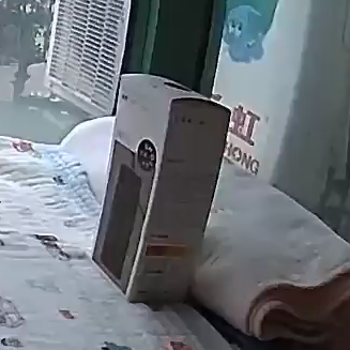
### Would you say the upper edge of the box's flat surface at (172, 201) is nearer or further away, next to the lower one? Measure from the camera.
nearer

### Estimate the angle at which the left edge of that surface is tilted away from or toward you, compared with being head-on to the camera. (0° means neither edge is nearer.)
37 degrees toward

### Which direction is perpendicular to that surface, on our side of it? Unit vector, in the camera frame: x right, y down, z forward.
(0.56, 0.37, -0.75)

